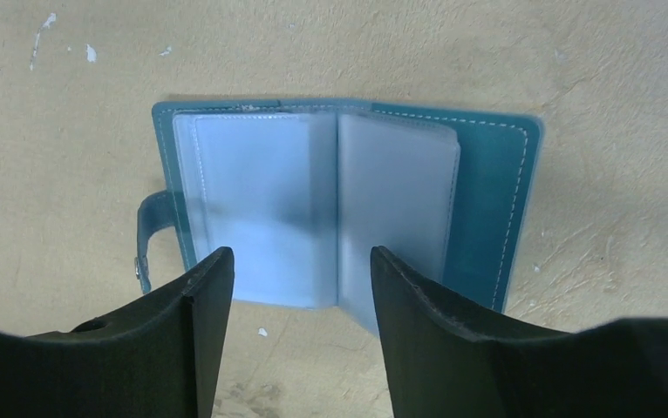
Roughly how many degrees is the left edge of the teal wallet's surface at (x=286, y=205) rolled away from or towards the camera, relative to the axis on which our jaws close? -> 8 degrees away from the camera
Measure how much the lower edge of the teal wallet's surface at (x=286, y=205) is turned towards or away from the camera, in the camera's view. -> 24 degrees away from the camera
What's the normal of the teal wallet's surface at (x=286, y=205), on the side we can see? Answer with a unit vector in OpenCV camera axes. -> x=-0.07, y=0.40, z=-0.91
